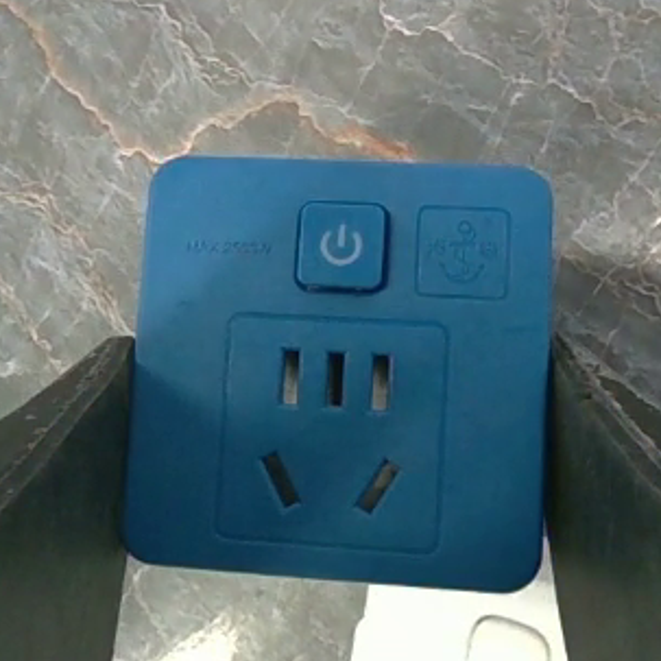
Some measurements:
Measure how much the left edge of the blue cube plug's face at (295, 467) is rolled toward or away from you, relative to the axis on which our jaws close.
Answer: Away by 6 deg.
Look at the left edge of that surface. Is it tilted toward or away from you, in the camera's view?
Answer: Away.
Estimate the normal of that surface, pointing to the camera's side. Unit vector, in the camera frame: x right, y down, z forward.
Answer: x=-0.12, y=-0.07, z=-0.99
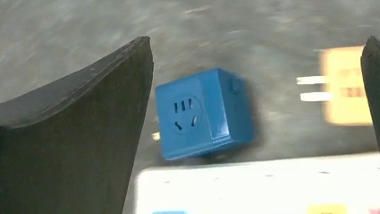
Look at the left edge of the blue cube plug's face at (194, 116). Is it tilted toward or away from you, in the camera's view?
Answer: Away.
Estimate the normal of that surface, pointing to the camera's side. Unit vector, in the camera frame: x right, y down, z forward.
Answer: x=-0.48, y=-0.02, z=-0.88
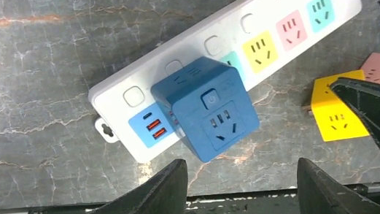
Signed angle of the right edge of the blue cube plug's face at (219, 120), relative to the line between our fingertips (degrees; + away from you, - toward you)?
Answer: 29
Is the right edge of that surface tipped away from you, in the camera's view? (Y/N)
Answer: Y
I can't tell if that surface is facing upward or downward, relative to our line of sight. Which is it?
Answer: Down.
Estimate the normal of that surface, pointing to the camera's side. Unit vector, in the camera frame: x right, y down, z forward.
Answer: x=0.34, y=0.26, z=-0.90
